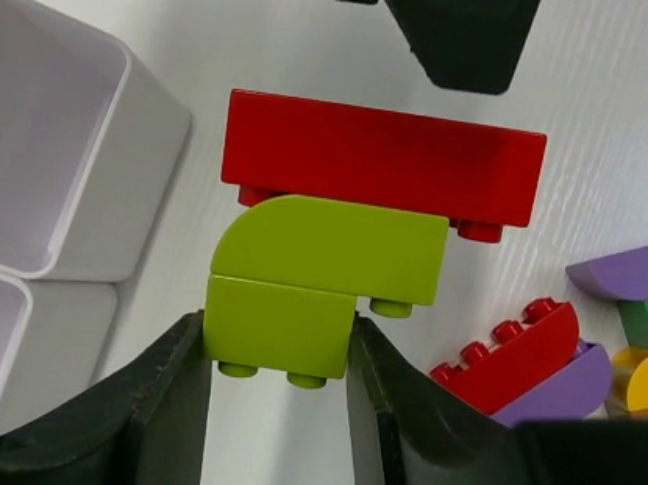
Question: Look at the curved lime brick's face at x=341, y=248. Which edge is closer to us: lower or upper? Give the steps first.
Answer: Normal (right, down, forward): x=-0.04, y=0.20, z=-0.98
Result: the upper edge

